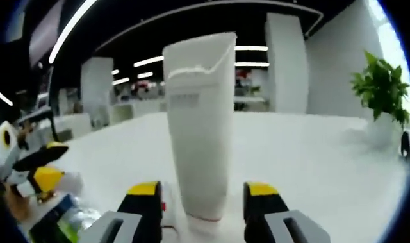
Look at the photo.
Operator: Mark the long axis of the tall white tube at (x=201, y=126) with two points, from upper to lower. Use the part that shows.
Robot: (x=200, y=31) and (x=202, y=221)
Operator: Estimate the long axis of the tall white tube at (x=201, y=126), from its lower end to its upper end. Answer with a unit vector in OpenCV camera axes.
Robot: (0.00, -0.97, -0.24)
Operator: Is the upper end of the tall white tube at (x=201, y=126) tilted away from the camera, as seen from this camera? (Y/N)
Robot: N
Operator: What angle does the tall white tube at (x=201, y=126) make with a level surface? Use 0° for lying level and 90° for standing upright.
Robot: 88 degrees.
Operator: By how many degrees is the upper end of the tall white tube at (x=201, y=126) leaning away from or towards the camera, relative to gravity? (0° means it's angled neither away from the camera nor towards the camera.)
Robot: 0 degrees.
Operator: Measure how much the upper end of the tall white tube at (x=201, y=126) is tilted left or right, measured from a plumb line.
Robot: Right by 2 degrees.
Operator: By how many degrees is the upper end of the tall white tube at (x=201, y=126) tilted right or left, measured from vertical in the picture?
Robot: Left by 1 degree.
